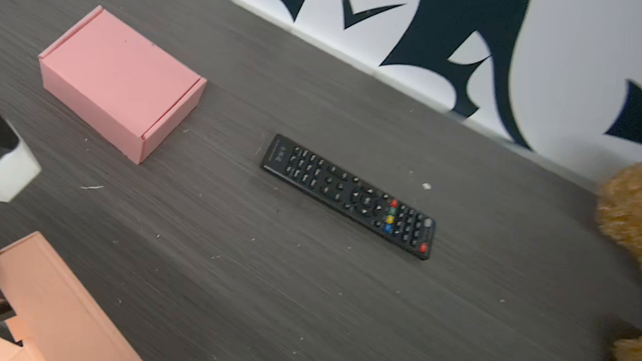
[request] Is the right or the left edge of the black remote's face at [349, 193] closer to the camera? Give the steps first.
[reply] Normal (right, down, forward): [0.49, -0.41, -0.76]
Result: left
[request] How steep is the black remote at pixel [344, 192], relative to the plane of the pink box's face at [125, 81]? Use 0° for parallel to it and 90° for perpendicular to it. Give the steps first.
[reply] Ends: right [437, 246]; left [268, 147]
Axis, left to right (right, down, forward): [0.82, 0.51, 0.26]
Other normal: [0.44, -0.46, -0.77]
Result: 4 degrees
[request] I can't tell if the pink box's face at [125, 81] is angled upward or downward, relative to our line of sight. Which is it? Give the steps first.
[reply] Normal (right, down, forward): [0.44, -0.46, -0.77]
Result: up
